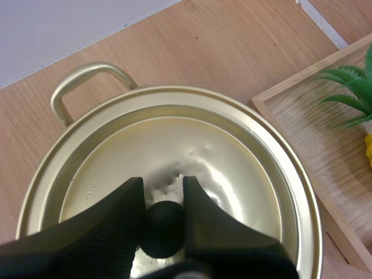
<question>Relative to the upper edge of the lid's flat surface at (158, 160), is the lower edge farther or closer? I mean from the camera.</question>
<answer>closer</answer>
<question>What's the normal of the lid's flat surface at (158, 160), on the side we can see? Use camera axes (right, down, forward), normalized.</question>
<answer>[-0.06, -0.26, -0.96]</answer>
